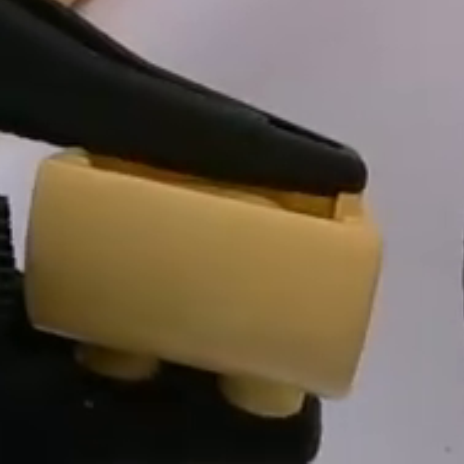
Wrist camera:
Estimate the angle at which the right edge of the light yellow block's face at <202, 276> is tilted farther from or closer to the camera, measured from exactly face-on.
Closer by 8°.
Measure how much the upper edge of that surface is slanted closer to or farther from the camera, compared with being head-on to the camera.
Closer by 18°.
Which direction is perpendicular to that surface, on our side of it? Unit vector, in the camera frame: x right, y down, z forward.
(-0.11, 0.26, -0.96)
